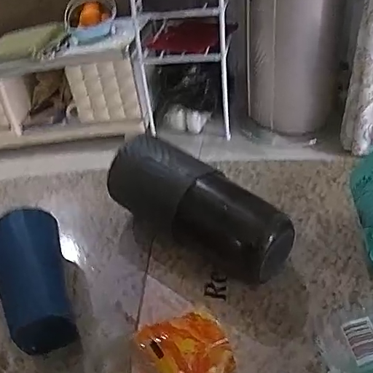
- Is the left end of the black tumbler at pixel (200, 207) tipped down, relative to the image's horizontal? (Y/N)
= N
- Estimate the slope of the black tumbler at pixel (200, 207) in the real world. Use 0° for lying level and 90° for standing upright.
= 7 degrees
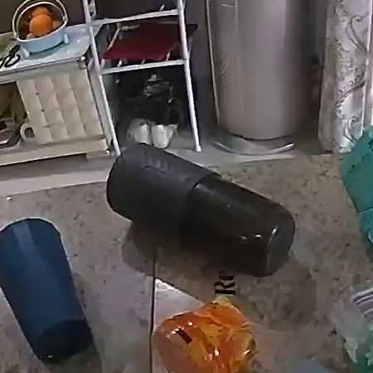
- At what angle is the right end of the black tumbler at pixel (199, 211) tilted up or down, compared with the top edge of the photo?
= 27 degrees down
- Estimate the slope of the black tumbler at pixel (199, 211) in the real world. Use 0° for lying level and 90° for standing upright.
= 8 degrees
